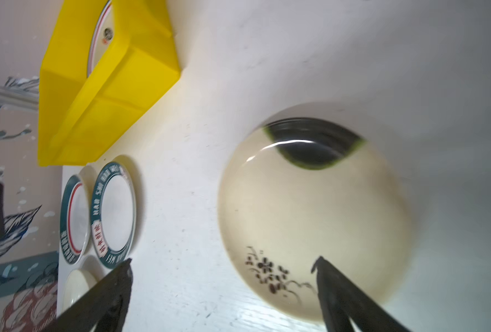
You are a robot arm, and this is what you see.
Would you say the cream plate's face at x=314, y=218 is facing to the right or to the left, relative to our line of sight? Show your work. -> Normal (right, down, forward): [-0.50, -0.07, -0.86]
Result: to the left
